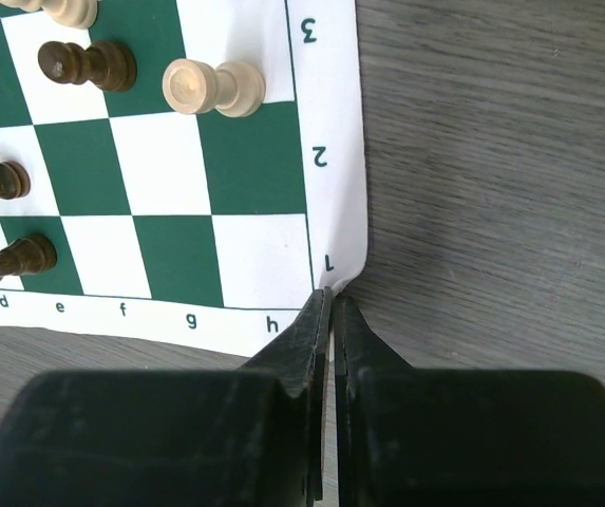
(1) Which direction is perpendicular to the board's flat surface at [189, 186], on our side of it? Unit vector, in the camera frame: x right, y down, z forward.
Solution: x=-0.35, y=0.34, z=-0.87
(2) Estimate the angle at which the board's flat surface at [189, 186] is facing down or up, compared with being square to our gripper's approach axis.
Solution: up by 29 degrees
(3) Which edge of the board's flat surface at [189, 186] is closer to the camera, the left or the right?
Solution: right
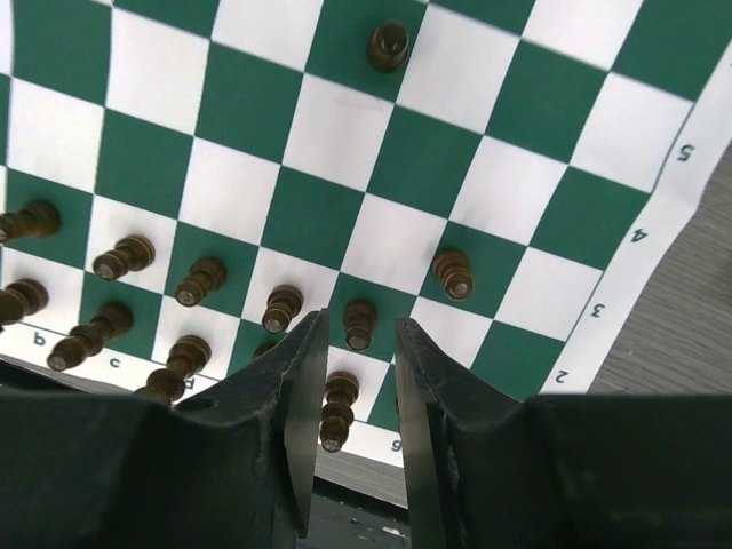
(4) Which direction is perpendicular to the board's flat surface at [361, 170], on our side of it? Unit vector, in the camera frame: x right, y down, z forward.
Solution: x=-0.03, y=0.34, z=-0.94
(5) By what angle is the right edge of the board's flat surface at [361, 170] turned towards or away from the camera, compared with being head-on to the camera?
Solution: towards by 2 degrees
